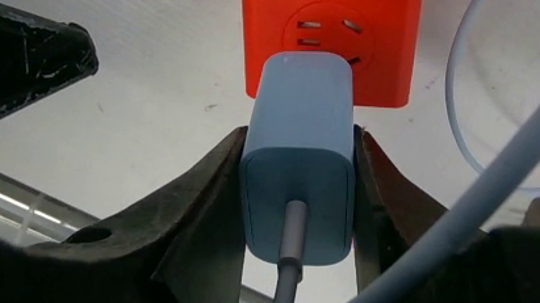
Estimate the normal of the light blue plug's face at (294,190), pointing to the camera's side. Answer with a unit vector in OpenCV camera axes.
(-0.11, 0.60, -0.79)

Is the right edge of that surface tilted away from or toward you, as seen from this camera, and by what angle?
5° toward

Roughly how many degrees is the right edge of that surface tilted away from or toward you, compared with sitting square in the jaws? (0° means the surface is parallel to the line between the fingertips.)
1° toward

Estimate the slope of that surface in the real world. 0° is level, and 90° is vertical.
2°

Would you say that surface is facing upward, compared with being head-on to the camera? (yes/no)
No

